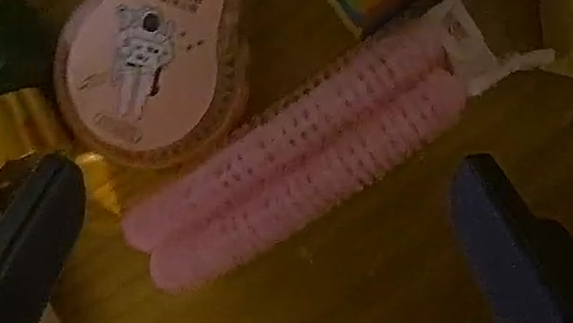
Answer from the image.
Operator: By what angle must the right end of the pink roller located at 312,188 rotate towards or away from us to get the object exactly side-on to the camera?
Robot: Turn it away from us by 7 degrees.
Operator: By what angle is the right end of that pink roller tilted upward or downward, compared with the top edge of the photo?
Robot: Upward by 33 degrees.
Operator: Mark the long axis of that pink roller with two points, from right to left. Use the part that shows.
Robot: 462,82 and 155,284
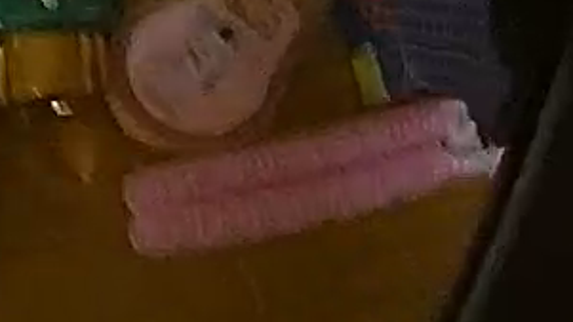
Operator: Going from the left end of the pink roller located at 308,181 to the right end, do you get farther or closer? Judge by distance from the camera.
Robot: Farther.
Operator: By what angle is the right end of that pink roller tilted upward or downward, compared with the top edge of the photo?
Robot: Upward by 15 degrees.
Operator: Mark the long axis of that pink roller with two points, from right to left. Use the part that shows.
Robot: 488,126 and 125,222
